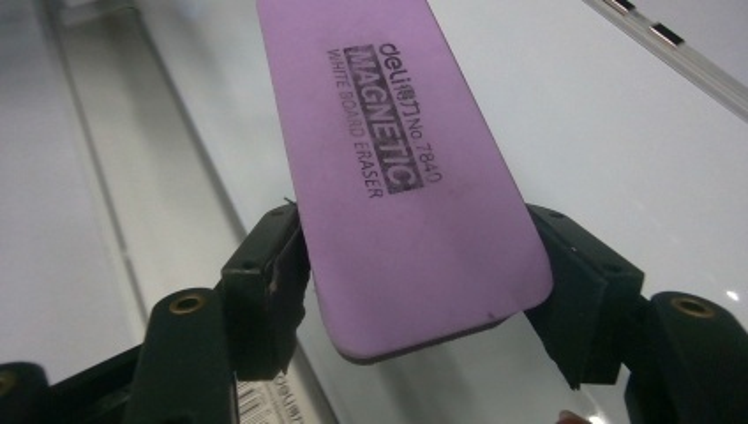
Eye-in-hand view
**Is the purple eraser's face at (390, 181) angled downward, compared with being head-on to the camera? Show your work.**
Normal (right, down, forward): x=0.03, y=-0.31, z=-0.95
Result: No.

